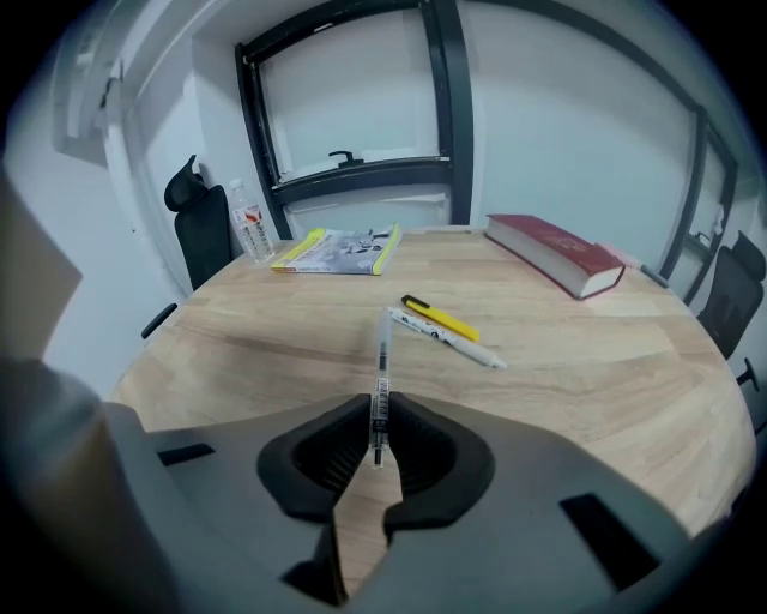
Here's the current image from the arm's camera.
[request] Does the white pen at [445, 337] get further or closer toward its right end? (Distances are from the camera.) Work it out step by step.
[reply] Ends: right [506, 366]; left [388, 310]
Axis, left to right (right, down, forward): x=0.76, y=0.36, z=-0.55
Result: Closer.
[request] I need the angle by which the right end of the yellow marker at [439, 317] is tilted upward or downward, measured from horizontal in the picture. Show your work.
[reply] Ends: right [479, 337]; left [402, 297]
Result: 27° down.
